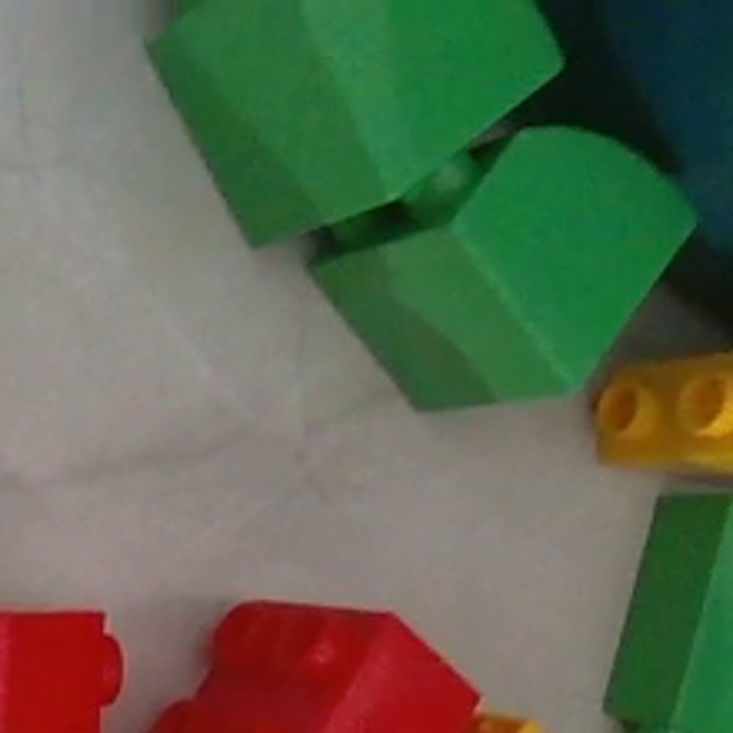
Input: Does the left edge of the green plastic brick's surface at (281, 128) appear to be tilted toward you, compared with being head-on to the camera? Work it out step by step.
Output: Normal (right, down, forward): [-0.65, 0.51, -0.57]
Result: no
